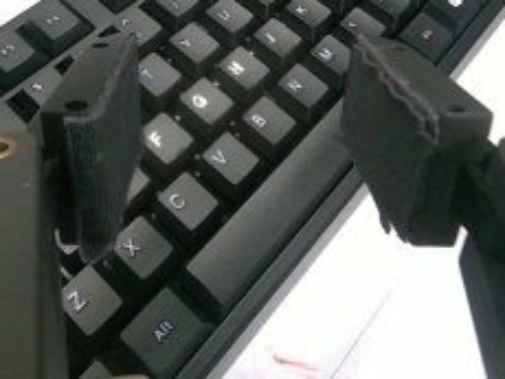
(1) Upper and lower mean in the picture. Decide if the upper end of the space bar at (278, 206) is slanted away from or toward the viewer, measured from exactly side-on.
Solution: away
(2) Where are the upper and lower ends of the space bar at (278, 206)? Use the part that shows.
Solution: (356, 115) and (198, 299)
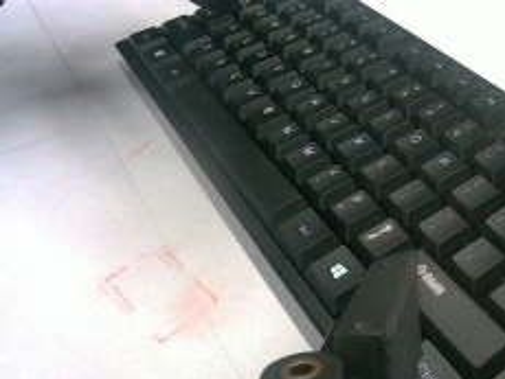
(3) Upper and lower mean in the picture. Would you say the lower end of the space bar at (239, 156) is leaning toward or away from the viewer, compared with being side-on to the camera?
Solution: toward
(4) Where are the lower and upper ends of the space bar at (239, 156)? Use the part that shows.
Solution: (289, 218) and (183, 85)
